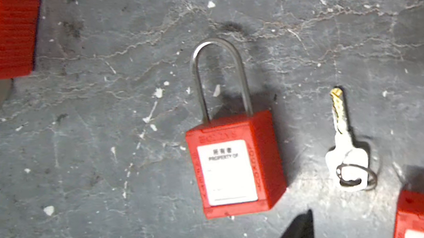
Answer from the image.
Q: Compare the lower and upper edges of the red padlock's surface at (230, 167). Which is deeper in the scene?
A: lower
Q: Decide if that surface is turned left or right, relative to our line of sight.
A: left
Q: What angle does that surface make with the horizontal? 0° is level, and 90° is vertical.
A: 1°
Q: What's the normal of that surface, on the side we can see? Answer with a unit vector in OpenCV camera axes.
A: [-0.56, 0.28, -0.77]
